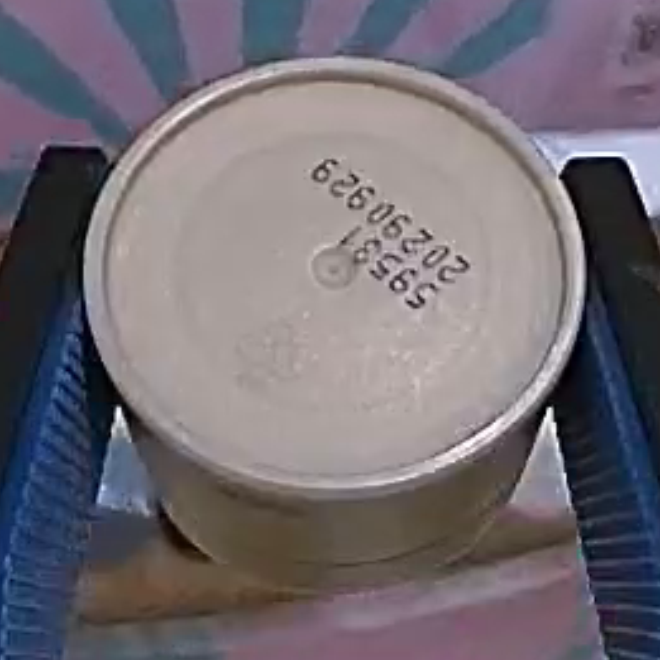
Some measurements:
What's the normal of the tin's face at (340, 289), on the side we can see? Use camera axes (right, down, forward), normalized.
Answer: x=0.04, y=-0.41, z=-0.91
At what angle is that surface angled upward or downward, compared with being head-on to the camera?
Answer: 26 degrees up
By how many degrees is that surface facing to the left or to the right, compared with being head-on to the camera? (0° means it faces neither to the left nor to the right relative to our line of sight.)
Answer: 3 degrees right
